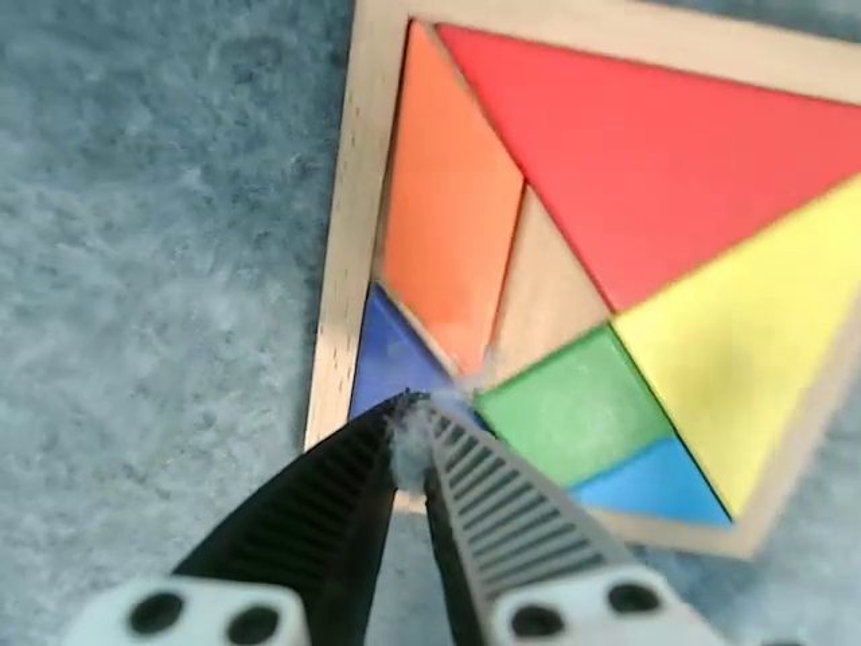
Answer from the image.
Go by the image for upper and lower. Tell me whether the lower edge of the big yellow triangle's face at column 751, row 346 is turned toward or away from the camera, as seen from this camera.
Away.
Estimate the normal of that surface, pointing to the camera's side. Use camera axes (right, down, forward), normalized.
[0.05, 0.39, -0.92]
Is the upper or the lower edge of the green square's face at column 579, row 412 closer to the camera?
Upper.
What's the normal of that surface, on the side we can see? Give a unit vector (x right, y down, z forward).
[0.03, 0.39, -0.92]
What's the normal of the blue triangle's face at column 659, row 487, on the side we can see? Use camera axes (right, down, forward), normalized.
[0.03, 0.41, -0.91]
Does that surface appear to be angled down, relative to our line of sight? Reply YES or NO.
YES
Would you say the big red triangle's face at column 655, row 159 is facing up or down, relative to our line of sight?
Down.
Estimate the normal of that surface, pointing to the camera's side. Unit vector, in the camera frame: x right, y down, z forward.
[0.02, 0.38, -0.93]
